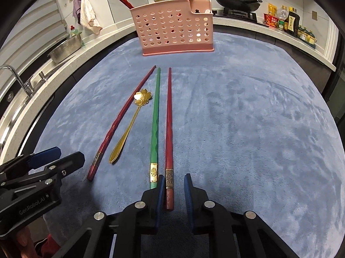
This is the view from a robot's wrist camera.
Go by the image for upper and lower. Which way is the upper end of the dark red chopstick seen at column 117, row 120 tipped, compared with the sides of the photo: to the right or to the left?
To the right.
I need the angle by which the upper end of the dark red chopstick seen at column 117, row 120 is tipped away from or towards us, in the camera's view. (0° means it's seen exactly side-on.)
Away from us by 34 degrees.
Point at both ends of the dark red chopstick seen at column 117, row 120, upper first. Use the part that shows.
column 155, row 65 and column 89, row 180
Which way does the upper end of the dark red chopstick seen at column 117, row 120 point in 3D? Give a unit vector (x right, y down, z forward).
(0.27, -0.80, 0.54)
